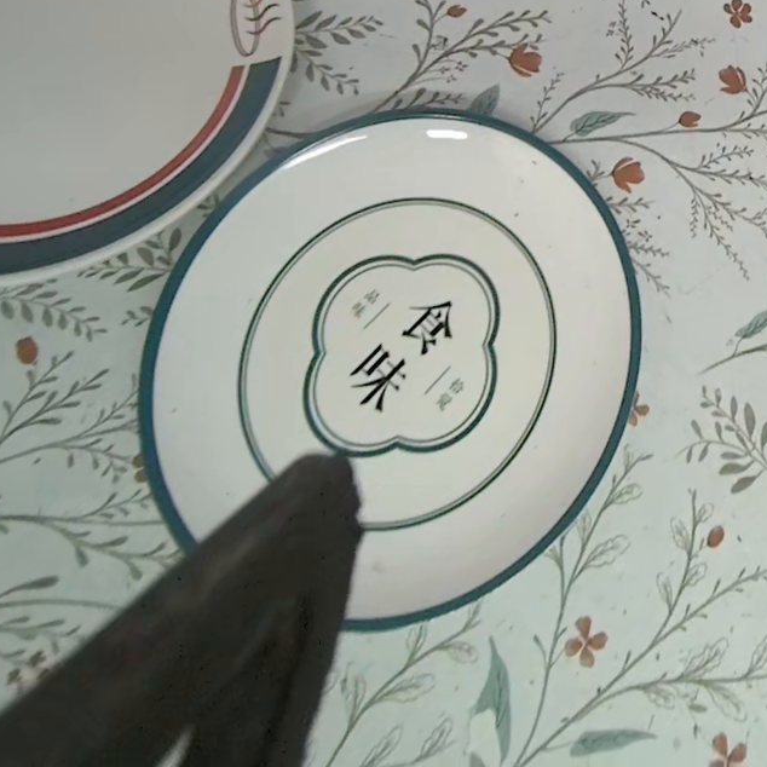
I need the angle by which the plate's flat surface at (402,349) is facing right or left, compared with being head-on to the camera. 7° left.
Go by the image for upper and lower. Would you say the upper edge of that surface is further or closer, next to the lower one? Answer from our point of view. Further.
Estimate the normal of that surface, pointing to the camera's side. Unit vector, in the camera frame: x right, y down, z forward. [-0.14, -0.16, -0.98]
